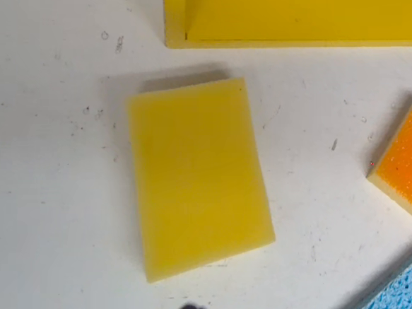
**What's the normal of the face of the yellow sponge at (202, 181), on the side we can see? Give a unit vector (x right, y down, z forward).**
(0.05, -0.20, -0.98)

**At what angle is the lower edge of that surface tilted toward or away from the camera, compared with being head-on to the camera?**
9 degrees toward.

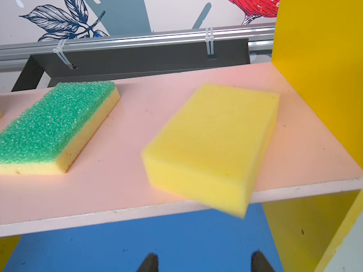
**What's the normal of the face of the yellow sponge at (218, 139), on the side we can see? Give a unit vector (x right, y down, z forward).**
(-0.15, -0.76, -0.63)

